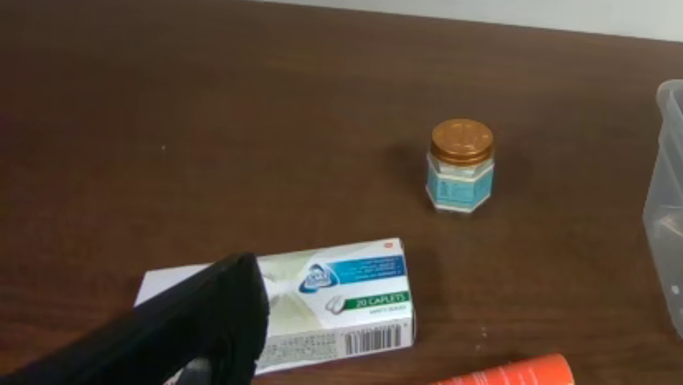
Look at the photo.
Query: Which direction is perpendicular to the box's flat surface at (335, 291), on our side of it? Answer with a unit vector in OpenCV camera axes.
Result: (-0.09, -0.68, -0.73)
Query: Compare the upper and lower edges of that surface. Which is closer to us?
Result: The lower edge.
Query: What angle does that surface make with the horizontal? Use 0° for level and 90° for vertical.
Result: 6 deg.
